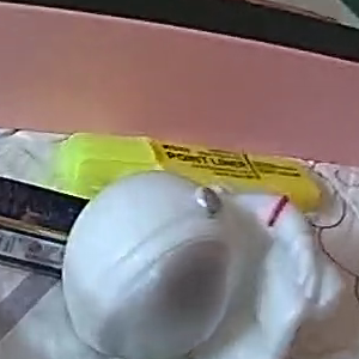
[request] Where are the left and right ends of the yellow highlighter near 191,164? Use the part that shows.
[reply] 54,150 and 325,181
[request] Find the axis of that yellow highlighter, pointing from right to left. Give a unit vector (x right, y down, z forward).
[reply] x=-0.85, y=-0.08, z=-0.51
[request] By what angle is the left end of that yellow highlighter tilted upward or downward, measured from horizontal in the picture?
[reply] 7 degrees up
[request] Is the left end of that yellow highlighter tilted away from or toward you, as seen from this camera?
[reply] toward
